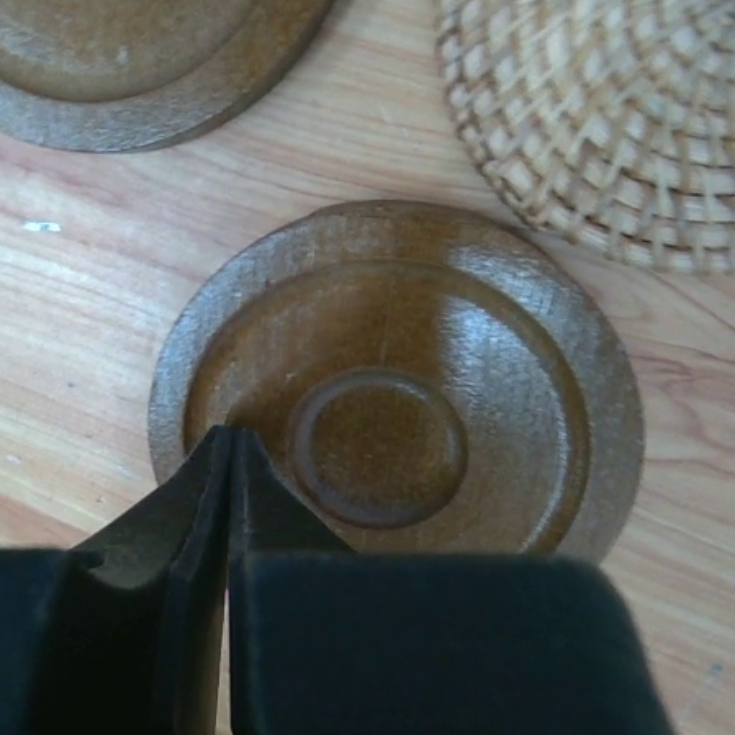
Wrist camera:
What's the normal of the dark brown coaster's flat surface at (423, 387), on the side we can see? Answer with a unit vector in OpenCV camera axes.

x=-0.05, y=0.28, z=-0.96

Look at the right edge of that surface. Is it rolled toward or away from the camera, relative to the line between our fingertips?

toward the camera

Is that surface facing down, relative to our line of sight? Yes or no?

yes

